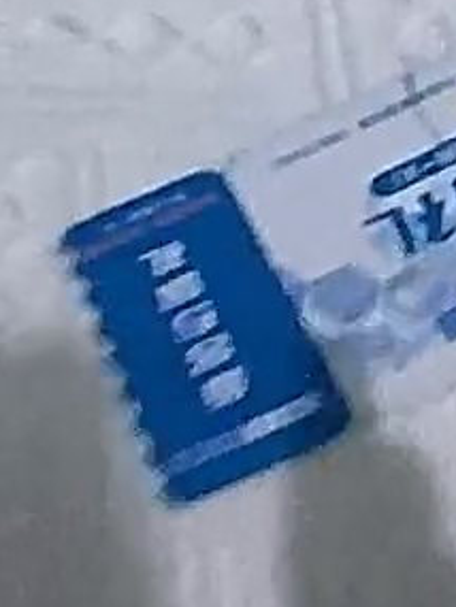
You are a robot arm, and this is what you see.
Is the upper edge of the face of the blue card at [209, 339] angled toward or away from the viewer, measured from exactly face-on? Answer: away
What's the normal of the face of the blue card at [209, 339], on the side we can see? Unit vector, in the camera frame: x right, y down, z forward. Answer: x=-0.19, y=-0.52, z=-0.83
